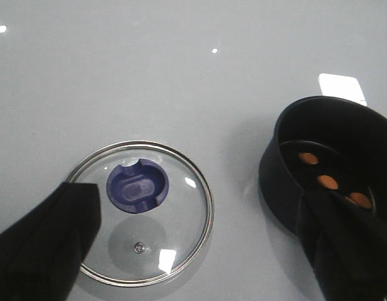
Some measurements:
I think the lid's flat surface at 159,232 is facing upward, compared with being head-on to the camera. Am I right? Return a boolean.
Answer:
True
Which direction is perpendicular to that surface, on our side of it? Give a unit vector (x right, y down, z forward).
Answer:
x=0.14, y=-0.55, z=-0.82
